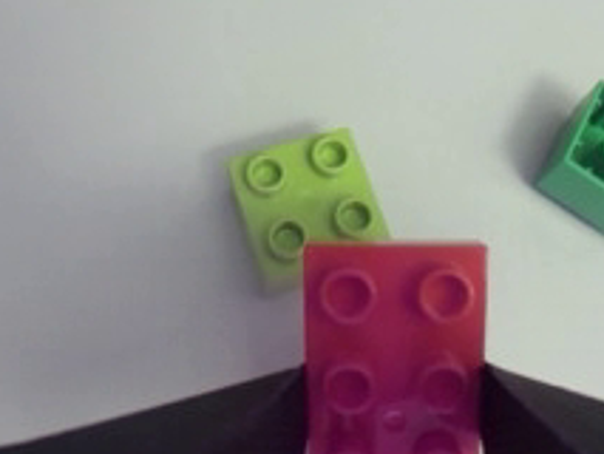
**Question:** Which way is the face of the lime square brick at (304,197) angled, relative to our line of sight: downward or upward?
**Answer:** upward

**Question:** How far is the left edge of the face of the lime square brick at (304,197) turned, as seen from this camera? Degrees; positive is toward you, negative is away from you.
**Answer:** 3

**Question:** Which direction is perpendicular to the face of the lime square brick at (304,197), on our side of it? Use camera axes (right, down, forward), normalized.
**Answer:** (0.04, -0.29, -0.96)

